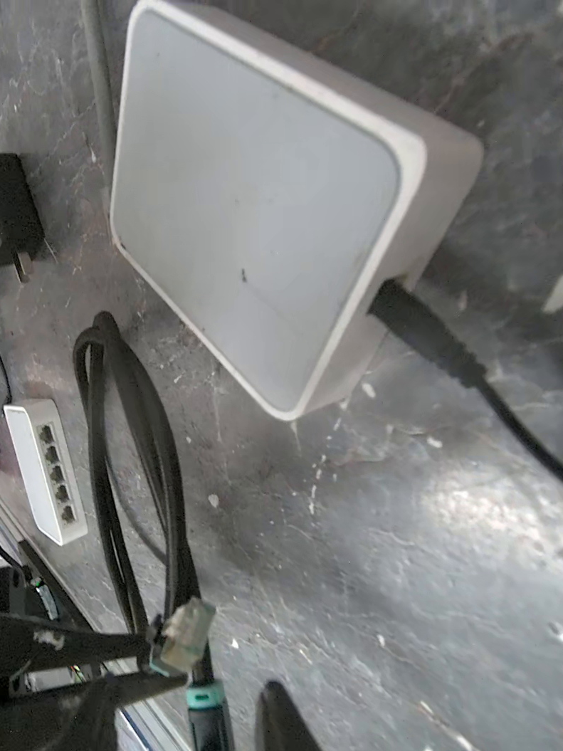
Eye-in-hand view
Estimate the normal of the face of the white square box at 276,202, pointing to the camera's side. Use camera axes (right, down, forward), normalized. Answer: (-0.69, 0.22, -0.69)
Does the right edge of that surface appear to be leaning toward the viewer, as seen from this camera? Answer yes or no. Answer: yes
